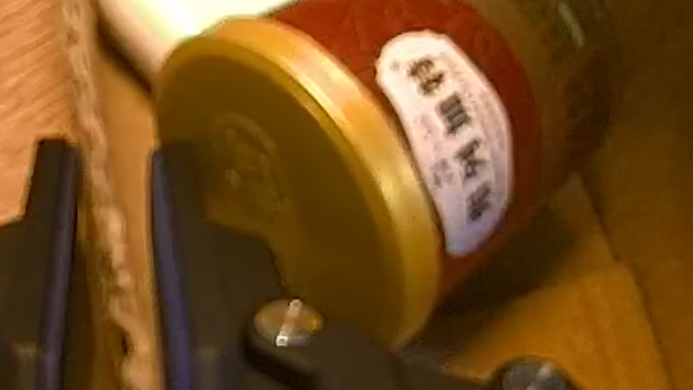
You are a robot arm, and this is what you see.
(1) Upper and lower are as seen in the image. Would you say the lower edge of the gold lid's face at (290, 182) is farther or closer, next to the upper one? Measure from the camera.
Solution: farther
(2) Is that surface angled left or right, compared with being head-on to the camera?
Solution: left
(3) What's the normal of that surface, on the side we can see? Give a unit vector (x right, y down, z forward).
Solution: x=-0.60, y=0.44, z=-0.67
